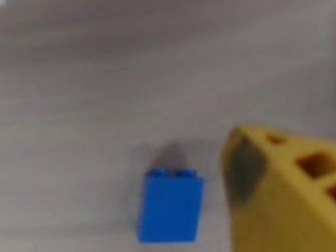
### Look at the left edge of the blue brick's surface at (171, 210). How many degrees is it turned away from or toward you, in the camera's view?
7 deg toward

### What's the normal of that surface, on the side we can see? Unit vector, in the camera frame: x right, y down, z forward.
[0.10, -0.14, -0.99]

